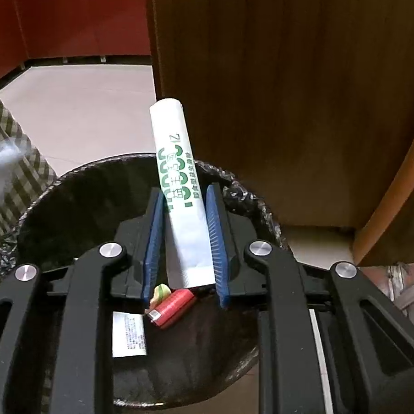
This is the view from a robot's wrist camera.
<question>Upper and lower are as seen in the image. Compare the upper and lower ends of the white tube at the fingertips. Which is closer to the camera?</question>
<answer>Lower</answer>
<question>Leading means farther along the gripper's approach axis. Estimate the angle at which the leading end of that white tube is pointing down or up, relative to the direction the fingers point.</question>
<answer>Up by 38 degrees</answer>
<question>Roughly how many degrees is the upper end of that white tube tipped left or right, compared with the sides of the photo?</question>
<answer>Left by 11 degrees</answer>
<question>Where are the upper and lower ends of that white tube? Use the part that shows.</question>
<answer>(166,98) and (201,285)</answer>
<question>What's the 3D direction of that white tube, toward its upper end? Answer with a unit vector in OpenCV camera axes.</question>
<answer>(-0.21, -0.92, 0.34)</answer>
